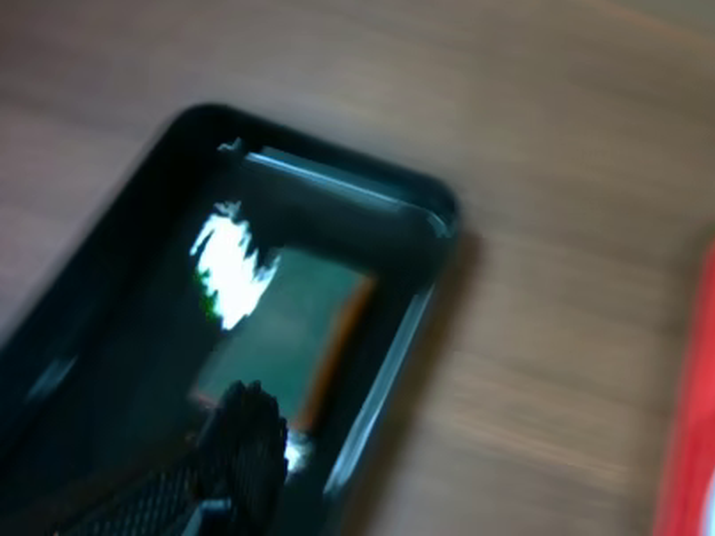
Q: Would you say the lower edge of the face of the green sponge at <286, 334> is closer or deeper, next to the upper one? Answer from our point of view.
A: closer
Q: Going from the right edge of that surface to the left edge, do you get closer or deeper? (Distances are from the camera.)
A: deeper
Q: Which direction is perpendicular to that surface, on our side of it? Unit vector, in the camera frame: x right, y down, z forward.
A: (-0.13, -0.33, -0.94)
